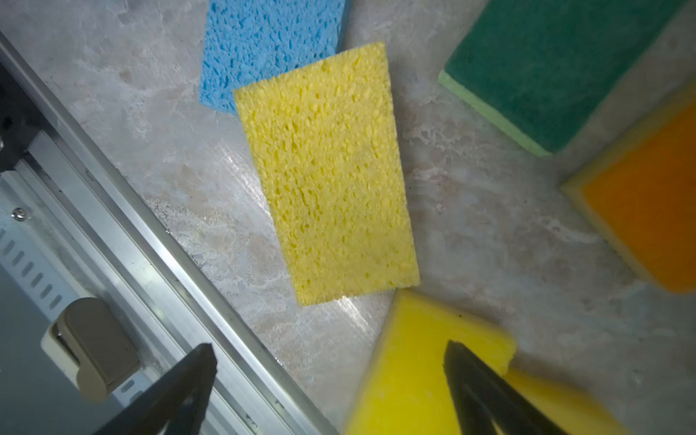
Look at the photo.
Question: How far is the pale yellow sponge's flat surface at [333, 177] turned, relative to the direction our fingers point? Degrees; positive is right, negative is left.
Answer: -8

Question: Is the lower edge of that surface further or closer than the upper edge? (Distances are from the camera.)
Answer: further

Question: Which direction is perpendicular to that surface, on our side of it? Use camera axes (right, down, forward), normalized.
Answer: (-0.05, 0.31, -0.95)

